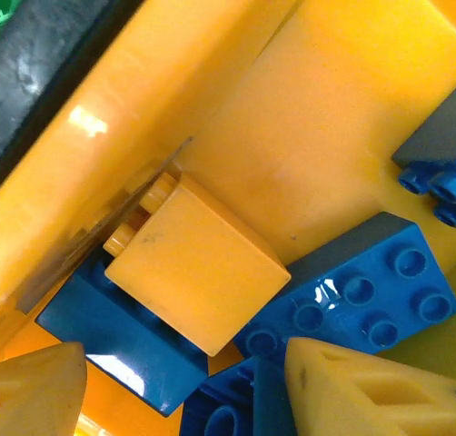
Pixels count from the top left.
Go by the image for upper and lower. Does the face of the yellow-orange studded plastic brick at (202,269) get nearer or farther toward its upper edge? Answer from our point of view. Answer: nearer
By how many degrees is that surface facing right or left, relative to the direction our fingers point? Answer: 1 degree left
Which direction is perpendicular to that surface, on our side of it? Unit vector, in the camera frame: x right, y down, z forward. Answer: [0.11, 0.18, -0.98]
